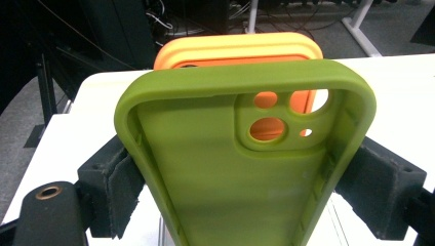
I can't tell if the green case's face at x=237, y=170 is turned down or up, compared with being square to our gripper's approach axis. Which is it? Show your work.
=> Normal (right, down, forward): x=0.02, y=0.61, z=-0.79
Fingers: x=0.00, y=-0.30, z=0.95
Result: down
